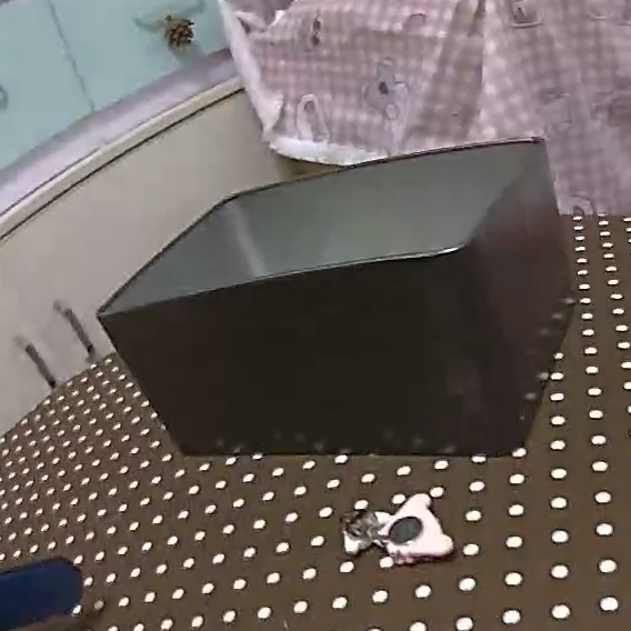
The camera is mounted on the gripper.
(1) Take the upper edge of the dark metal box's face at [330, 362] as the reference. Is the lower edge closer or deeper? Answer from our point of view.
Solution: deeper
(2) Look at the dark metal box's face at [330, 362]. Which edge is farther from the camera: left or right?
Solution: left
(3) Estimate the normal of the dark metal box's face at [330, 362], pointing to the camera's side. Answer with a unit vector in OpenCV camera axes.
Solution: (-0.43, 0.55, -0.71)
